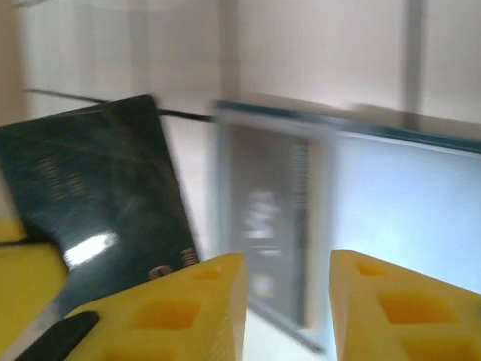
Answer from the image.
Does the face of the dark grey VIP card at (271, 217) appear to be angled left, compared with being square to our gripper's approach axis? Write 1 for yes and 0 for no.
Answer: 1
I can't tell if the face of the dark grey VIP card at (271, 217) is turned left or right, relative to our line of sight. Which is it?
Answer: Left
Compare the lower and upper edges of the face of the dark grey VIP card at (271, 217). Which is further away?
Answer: Lower
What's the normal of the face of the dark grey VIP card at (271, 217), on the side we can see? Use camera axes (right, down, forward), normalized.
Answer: x=-0.74, y=0.21, z=-0.63
